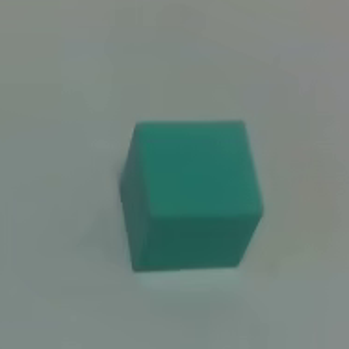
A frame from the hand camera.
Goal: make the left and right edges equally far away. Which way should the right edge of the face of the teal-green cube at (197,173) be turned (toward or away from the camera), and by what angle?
Turn it 13 degrees toward the camera.
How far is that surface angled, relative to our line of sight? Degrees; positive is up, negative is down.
34
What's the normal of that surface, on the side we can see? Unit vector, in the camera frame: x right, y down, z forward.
x=0.17, y=-0.54, z=-0.82
